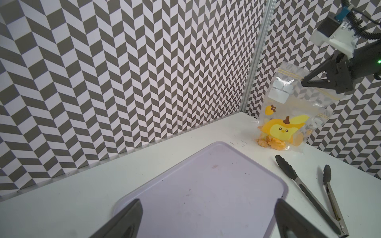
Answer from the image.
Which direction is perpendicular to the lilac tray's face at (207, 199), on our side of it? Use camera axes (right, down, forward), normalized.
(0.08, -0.88, -0.47)
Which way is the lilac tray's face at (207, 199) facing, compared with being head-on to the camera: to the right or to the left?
right
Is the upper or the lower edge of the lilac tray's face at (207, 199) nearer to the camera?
lower
